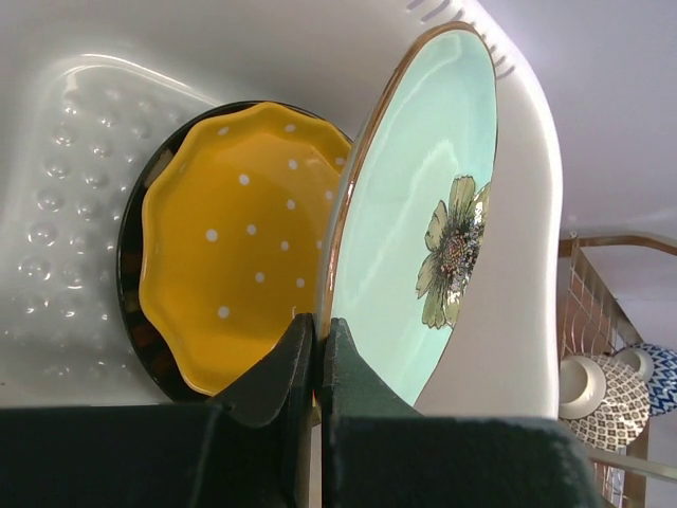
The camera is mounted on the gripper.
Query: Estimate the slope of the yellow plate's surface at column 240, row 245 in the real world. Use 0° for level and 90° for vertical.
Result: 5 deg
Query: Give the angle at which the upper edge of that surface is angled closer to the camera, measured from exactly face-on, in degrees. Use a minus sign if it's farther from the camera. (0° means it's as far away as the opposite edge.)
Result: -4
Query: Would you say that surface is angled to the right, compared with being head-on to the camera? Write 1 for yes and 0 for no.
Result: 1
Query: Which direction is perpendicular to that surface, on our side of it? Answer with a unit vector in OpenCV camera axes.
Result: [0.68, -0.05, -0.74]
